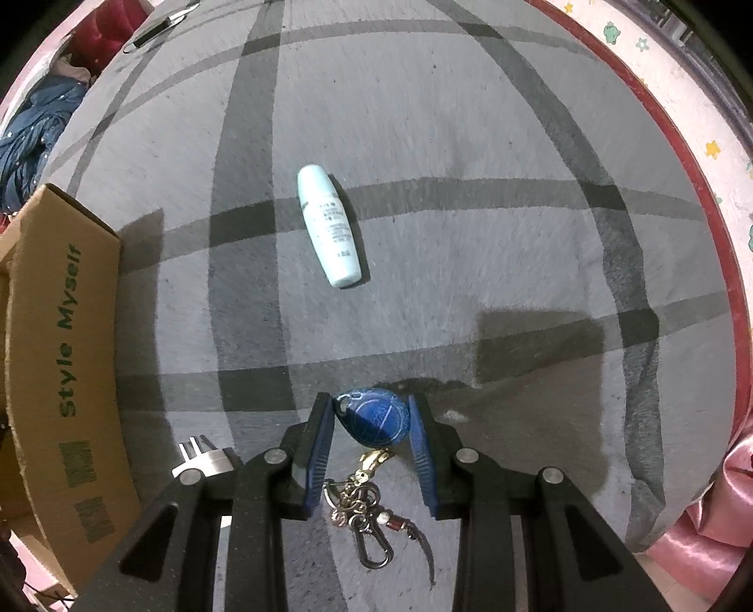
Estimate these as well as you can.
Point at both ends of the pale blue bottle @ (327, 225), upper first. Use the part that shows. (306, 165) and (348, 286)
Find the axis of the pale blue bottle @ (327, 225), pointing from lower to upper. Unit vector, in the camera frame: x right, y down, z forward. x=-0.34, y=-0.93, z=0.15
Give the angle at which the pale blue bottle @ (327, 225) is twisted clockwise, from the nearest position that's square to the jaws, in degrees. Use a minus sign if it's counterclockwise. -21
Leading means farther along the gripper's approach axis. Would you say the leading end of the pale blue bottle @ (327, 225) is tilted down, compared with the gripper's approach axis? no
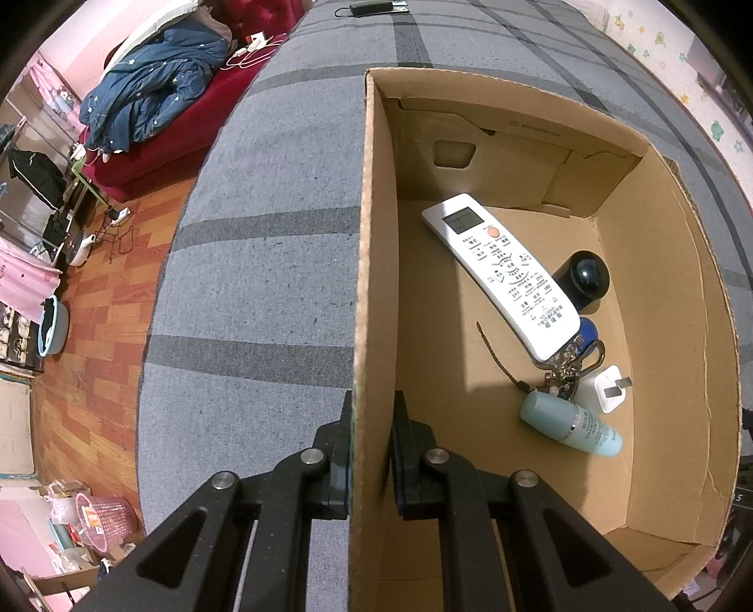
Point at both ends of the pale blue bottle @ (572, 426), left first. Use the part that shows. (523, 402) and (620, 450)
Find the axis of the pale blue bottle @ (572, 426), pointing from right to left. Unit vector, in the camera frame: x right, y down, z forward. x=-0.87, y=-0.42, z=0.25
